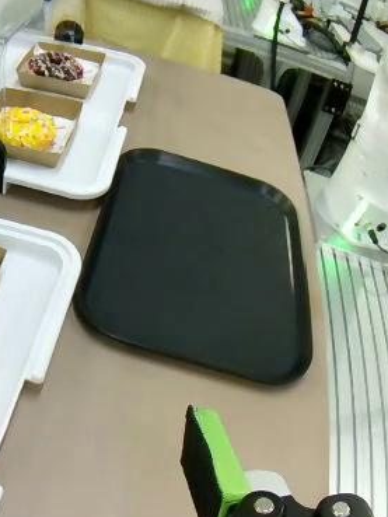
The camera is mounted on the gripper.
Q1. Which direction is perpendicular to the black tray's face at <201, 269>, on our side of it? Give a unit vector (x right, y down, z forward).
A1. [0.32, -0.68, -0.66]

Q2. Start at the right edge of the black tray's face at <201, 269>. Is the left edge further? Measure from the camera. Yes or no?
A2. no

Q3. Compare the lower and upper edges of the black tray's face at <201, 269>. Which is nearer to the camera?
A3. lower

